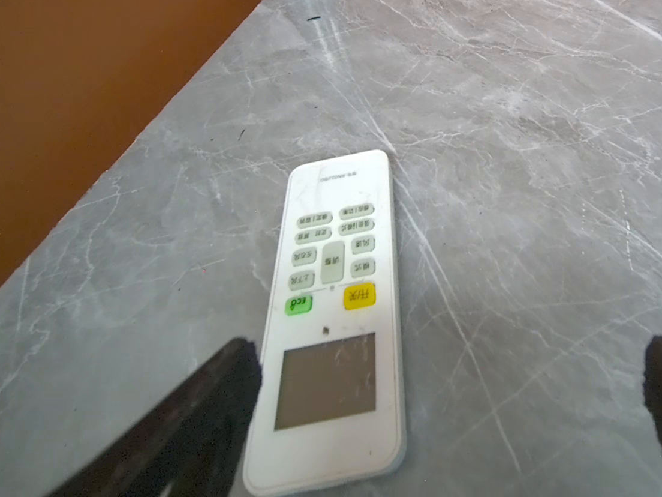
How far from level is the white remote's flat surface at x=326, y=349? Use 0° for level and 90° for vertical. 2°
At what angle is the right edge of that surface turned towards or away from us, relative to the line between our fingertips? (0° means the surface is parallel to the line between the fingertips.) 5° towards
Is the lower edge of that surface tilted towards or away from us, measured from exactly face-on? towards
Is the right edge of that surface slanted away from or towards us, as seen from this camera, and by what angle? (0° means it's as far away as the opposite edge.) 19° towards
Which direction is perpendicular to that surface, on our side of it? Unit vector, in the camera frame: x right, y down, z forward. (-0.30, -0.46, -0.83)
